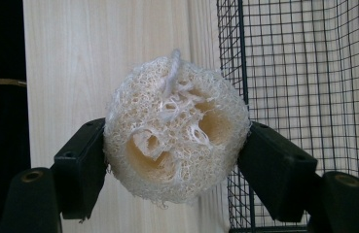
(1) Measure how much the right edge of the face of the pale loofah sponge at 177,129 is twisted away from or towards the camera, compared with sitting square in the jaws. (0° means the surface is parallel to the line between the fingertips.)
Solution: 5 degrees away
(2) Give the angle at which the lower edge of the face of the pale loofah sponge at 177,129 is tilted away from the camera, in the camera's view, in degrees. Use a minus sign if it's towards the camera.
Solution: 12
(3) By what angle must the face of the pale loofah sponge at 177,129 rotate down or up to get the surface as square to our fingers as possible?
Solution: turn it 9 degrees down
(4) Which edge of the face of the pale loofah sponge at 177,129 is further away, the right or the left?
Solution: right
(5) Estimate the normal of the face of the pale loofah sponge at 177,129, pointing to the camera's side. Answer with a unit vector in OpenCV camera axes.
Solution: x=0.22, y=0.14, z=-0.97
